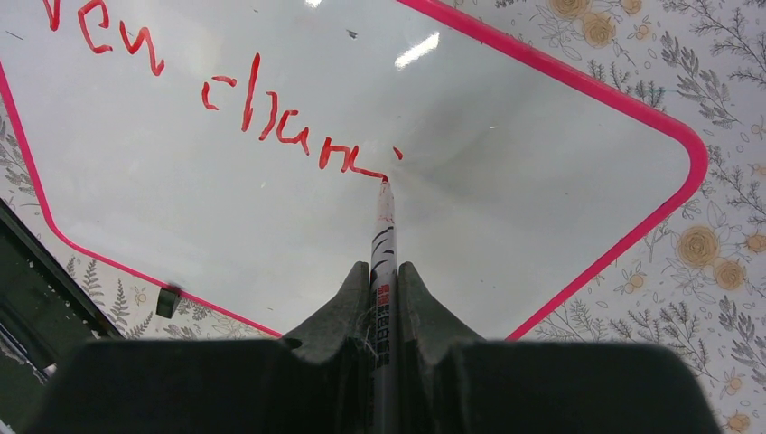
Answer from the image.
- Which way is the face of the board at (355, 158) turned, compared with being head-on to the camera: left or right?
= left
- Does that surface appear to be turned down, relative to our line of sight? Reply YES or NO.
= YES
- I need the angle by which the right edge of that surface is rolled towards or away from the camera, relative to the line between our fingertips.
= 15 deg towards
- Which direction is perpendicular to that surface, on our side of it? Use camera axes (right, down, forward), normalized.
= [-0.26, 0.63, -0.73]
